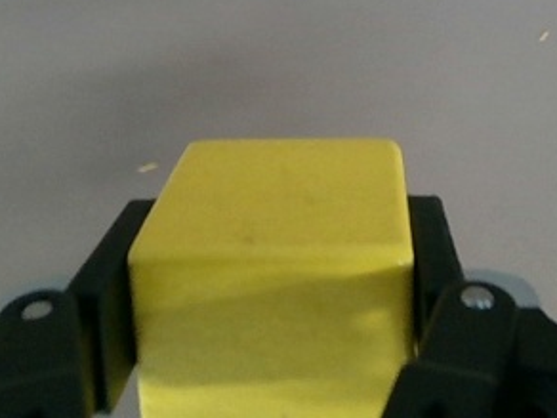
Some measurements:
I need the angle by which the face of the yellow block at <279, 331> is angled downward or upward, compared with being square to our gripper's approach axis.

3 degrees downward

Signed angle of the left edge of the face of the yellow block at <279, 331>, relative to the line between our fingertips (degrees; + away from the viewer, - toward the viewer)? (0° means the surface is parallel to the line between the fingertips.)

4

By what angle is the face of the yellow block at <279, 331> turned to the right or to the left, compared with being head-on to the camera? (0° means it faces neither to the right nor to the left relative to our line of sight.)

8 degrees to the left

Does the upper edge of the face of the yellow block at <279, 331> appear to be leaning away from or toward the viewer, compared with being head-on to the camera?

toward the viewer

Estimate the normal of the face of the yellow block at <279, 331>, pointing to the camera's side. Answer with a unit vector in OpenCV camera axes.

x=-0.12, y=0.48, z=-0.87

